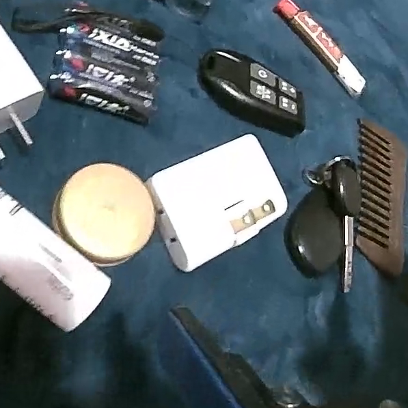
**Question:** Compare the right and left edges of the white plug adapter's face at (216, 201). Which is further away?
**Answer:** Right

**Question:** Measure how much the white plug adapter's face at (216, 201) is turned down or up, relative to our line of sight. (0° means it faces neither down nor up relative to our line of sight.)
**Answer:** 20 degrees up

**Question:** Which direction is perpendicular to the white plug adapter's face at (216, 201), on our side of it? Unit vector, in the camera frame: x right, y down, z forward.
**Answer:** x=0.52, y=-0.28, z=-0.81

